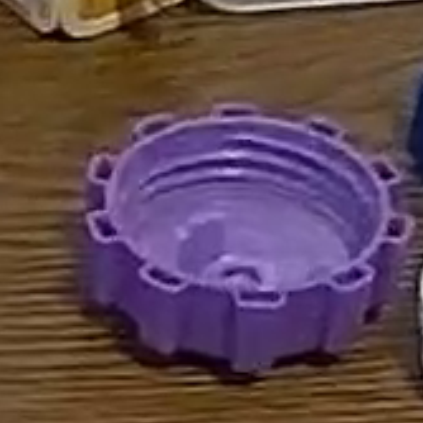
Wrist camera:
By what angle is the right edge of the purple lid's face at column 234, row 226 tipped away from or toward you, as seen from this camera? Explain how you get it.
Normal (right, down, forward): (0.08, -0.78, -0.62)
Result: Away from me by 8 degrees.
